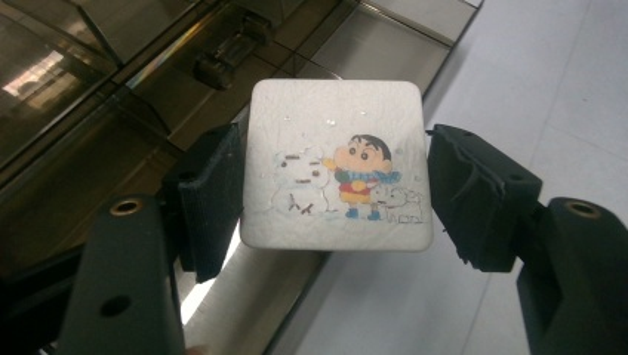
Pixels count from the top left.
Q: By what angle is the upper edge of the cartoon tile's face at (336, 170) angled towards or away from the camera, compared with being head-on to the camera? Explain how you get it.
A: Normal (right, down, forward): [-0.02, -0.27, -0.96]
Result: Away by 17 degrees.
